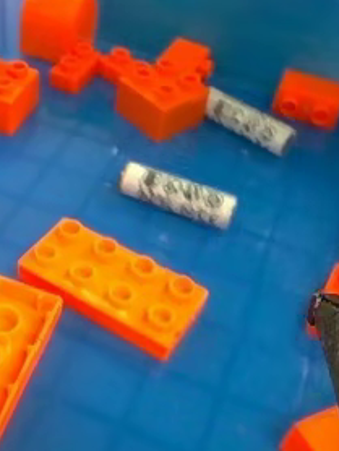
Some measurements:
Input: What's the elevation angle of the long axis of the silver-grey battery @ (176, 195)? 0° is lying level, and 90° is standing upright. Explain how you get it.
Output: Ends: left (120, 175); right (233, 215)
Axis, right to left (right, down, forward): x=-0.93, y=-0.35, z=0.11
Up: x=0.19, y=-0.72, z=-0.66
Result: 1°
